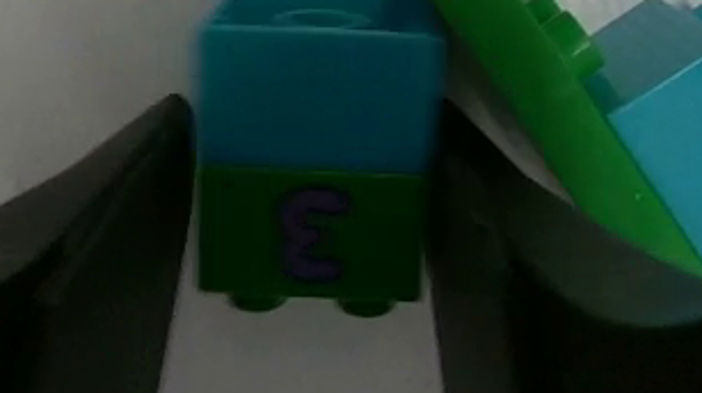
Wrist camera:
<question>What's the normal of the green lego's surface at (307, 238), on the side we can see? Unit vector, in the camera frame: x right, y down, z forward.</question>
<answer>(-0.01, 0.40, -0.92)</answer>
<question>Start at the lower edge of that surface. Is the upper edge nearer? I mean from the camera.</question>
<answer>yes</answer>
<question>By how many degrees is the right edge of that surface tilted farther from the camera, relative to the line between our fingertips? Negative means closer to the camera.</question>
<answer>-1</answer>
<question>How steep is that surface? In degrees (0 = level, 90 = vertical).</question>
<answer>1 deg</answer>
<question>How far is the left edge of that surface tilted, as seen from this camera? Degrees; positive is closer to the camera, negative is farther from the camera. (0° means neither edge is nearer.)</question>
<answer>-3</answer>
